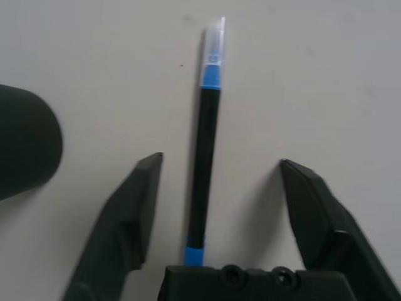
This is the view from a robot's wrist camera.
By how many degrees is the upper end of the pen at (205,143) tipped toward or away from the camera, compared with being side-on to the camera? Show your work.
Ends: upper (217,16); lower (193,266)
Axis, lower to upper (right, down, forward): (0.09, -0.99, -0.13)
Result: 7 deg toward the camera
